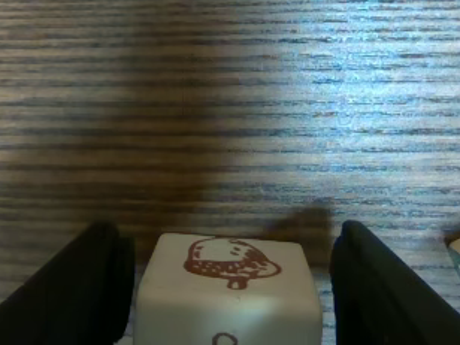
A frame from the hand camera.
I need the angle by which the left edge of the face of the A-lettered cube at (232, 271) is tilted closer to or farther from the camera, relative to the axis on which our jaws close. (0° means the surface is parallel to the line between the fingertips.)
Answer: 3° closer.
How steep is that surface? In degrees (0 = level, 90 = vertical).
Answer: 86°.
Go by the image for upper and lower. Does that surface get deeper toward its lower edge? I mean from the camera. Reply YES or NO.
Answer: NO
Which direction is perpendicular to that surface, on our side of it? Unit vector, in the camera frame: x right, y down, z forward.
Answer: (0.07, -0.96, -0.26)
